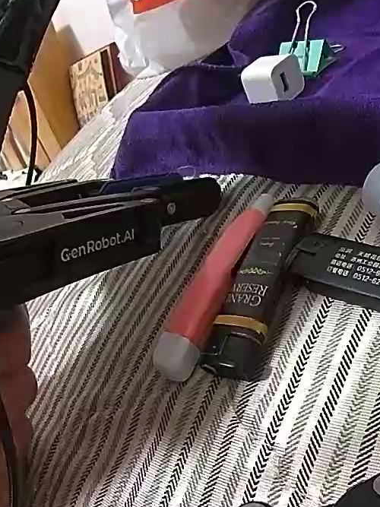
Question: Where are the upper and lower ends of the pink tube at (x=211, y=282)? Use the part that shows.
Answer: (x=266, y=192) and (x=165, y=376)

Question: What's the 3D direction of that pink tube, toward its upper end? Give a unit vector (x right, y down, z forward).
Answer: (0.51, -0.74, 0.44)

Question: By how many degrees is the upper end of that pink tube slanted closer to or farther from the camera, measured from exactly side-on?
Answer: Farther from the camera by 26°.

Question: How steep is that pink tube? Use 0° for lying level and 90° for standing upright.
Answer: 0°.

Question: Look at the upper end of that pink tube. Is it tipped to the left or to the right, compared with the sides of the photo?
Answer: To the right.

